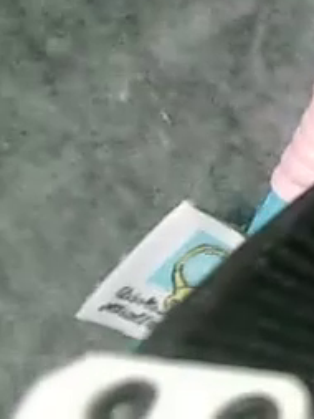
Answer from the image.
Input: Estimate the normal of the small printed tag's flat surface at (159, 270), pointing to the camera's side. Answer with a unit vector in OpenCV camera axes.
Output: (-0.17, 0.15, -0.97)
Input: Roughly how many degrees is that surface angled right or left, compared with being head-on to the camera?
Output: Left by 10 degrees
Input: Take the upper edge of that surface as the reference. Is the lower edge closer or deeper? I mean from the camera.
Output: Deeper
